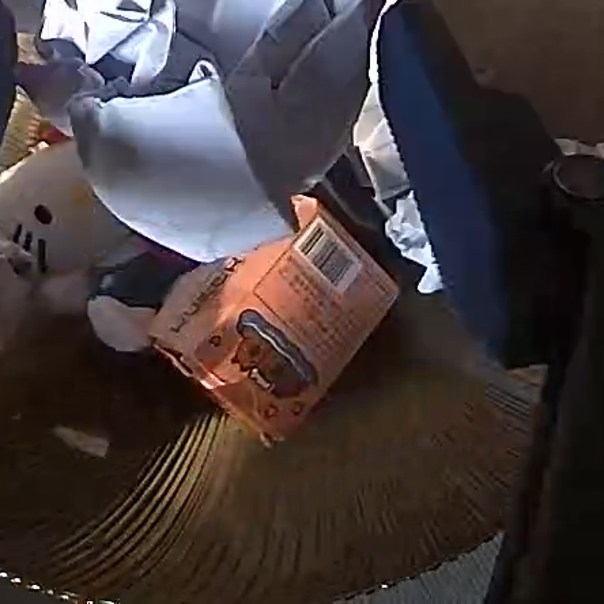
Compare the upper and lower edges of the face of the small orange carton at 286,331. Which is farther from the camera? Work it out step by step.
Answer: Normal (right, down, forward): x=0.56, y=0.14, z=-0.82
Result: the lower edge
